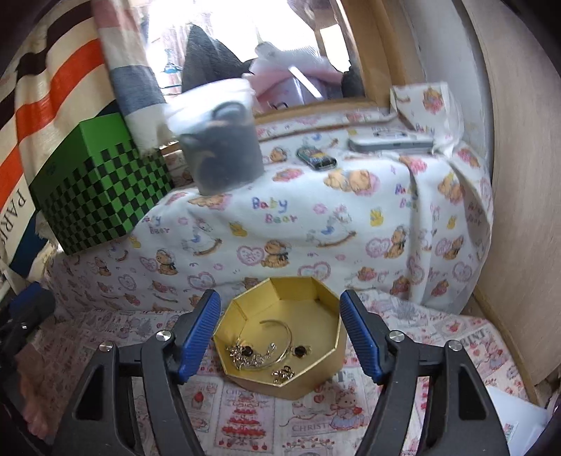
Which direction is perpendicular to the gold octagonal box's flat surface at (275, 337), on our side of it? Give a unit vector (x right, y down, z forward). x=-0.27, y=-0.85, z=-0.45
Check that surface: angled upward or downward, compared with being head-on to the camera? Up
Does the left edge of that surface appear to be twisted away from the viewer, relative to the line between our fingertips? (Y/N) Y
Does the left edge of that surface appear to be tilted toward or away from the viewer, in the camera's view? Away
